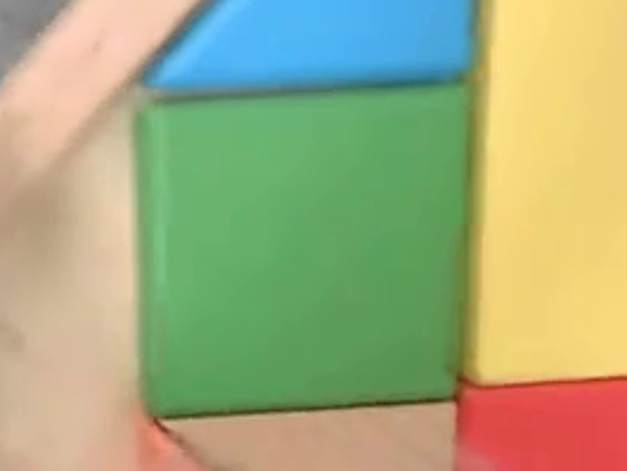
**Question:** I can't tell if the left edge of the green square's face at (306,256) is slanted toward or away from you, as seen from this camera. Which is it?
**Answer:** toward me

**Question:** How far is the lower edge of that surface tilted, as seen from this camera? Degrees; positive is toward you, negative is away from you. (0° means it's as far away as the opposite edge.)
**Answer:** -9

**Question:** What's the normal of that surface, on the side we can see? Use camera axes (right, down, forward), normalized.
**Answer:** [0.28, 0.13, -0.95]

